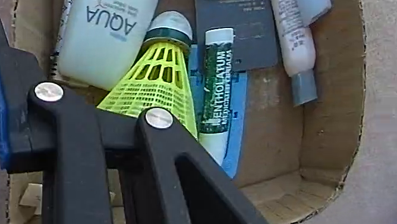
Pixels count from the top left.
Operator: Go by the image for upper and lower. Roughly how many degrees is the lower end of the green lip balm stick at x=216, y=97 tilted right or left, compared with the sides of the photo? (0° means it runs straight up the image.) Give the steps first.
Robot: Ends: lower x=208, y=165; upper x=218, y=28
Result: 4° left
